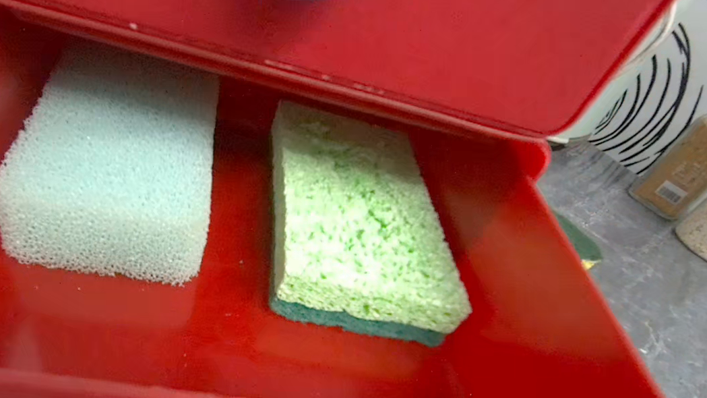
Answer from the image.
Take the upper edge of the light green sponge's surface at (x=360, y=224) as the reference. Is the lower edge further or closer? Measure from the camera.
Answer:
Closer.
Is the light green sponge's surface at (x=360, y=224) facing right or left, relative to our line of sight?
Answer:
Right.
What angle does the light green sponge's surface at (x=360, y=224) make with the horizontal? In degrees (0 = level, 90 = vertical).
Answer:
3°.
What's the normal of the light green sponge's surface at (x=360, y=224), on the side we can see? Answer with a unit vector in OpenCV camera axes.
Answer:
x=0.36, y=-0.75, z=-0.56
